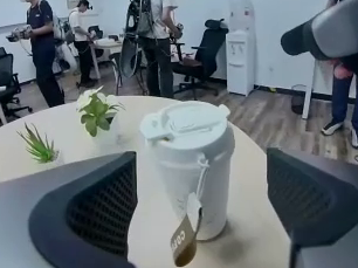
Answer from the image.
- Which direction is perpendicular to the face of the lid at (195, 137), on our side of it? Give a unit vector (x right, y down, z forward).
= (-0.10, -0.74, -0.66)
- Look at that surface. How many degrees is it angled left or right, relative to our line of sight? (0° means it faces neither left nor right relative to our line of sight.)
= 4 degrees left
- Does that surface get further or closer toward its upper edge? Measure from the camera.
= further
